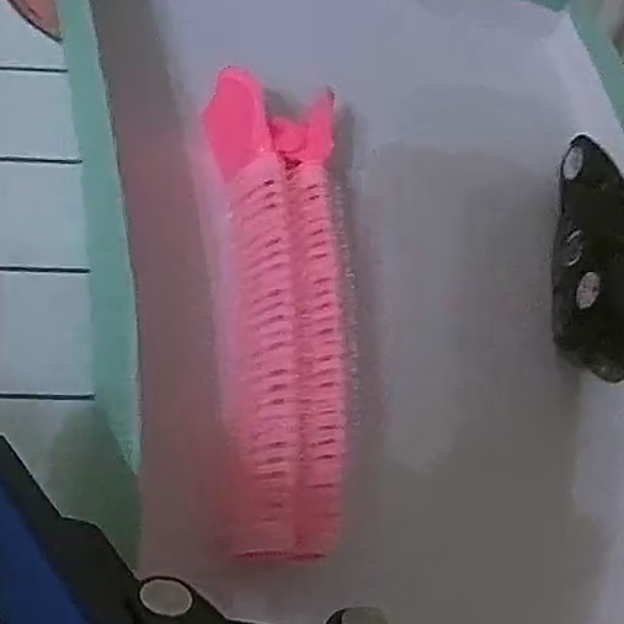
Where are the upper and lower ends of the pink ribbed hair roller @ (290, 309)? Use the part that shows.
(262, 62) and (279, 559)

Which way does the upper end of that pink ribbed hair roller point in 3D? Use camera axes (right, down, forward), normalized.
(-0.06, -0.91, 0.40)

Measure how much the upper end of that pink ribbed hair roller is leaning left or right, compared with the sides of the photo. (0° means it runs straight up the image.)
2° left

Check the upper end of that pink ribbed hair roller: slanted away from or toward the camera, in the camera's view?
away

